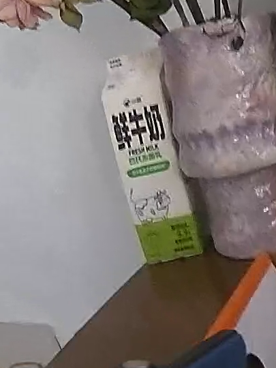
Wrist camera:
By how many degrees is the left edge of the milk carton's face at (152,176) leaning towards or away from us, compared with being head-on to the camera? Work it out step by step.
Normal (right, down, forward): (-0.30, 0.26, -0.92)
Result: away by 17°
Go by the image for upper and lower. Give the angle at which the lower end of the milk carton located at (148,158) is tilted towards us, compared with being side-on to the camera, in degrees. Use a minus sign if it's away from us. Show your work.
Ends: lower (179,260); upper (123,55)
Axis, upper to lower (right, down, forward): (0.30, 0.94, 0.15)
Result: -7
